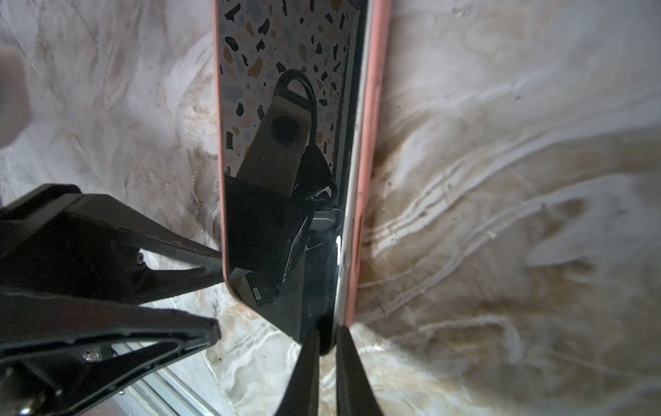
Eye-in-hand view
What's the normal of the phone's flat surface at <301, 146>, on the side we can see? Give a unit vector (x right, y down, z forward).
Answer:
x=-0.39, y=0.18, z=-0.90
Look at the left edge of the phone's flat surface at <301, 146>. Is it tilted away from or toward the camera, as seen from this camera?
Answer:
Away from the camera.
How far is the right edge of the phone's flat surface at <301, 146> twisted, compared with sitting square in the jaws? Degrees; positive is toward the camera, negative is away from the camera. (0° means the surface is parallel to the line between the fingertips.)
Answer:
24
